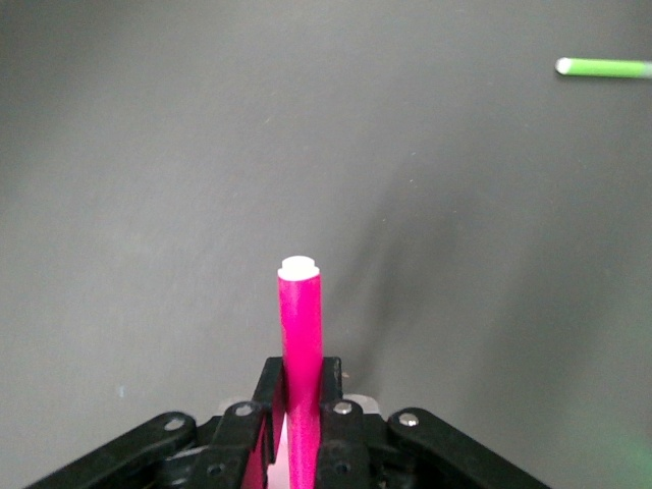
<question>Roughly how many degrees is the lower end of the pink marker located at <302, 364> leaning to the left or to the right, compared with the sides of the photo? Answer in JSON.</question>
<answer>{"direction": "right", "degrees": 1}</answer>
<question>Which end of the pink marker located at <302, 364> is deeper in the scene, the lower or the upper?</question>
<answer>lower</answer>
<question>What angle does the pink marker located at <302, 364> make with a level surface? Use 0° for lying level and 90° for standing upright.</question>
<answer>13 degrees</answer>
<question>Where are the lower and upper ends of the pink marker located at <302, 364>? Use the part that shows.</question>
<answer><305, 488> and <300, 256></answer>
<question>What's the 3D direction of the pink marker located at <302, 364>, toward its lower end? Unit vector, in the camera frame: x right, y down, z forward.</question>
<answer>x=0.01, y=0.97, z=0.22</answer>
